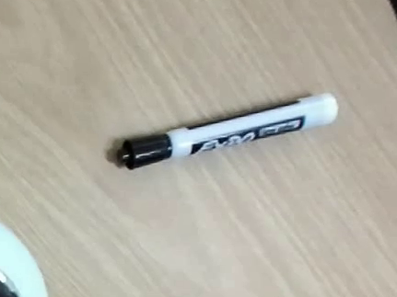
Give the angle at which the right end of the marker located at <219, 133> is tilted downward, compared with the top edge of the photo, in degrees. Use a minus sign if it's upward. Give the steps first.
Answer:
Ends: right <337, 106>; left <117, 157>
Result: -13
